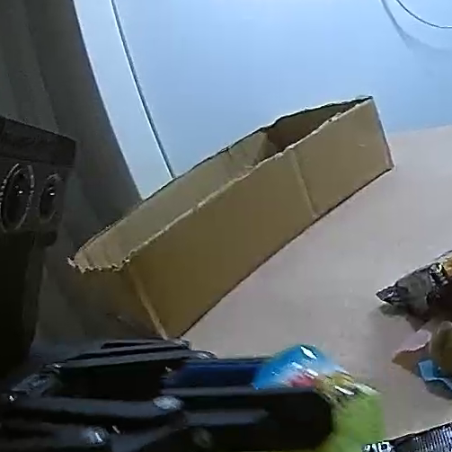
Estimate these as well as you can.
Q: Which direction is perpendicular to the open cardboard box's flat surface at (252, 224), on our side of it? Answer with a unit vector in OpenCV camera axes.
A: x=0.49, y=0.04, z=-0.87
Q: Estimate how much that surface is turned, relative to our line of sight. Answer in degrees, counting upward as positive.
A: -2
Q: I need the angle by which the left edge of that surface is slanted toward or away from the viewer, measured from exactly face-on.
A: toward the viewer by 32 degrees
